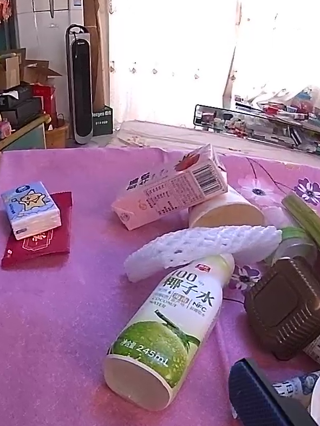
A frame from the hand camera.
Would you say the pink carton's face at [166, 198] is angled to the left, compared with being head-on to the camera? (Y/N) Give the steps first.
Normal (right, down, forward): x=-0.17, y=0.52, z=-0.84
Result: Y

